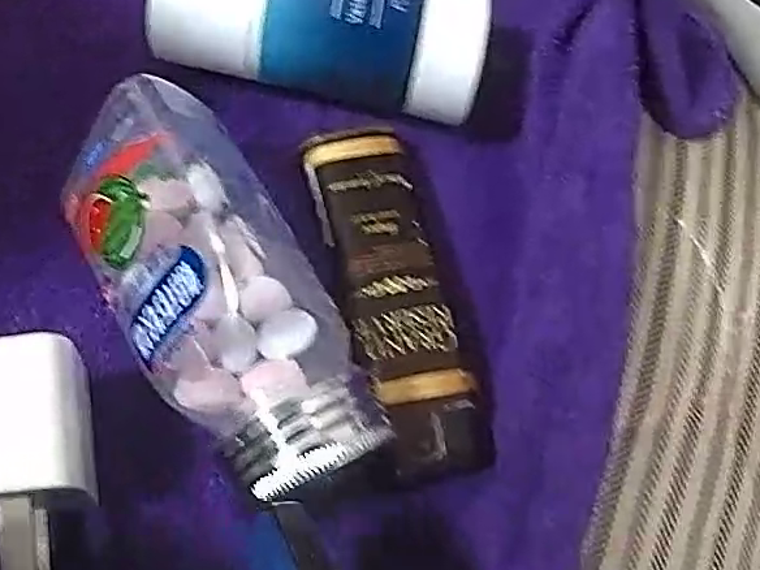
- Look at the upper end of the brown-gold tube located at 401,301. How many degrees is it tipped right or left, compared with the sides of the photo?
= 17 degrees left
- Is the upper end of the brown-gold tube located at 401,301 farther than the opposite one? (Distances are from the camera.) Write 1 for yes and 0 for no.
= 1
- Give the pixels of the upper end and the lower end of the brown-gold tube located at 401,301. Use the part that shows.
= 341,128 and 450,477
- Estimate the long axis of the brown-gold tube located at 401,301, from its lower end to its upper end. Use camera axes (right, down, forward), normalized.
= [-0.28, -0.88, 0.38]
